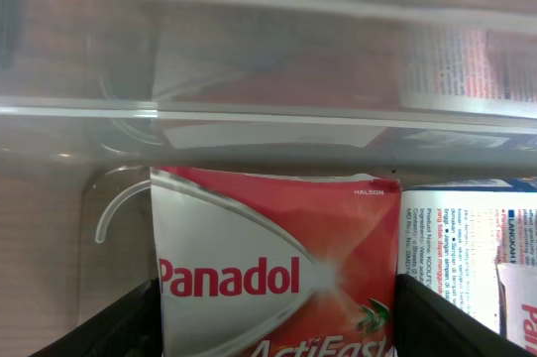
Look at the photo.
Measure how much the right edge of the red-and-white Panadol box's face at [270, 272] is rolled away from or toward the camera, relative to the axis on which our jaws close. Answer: away by 7 degrees
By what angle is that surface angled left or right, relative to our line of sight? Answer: right by 7 degrees
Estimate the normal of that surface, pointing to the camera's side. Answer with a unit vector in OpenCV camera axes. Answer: (0.11, -0.02, -0.99)
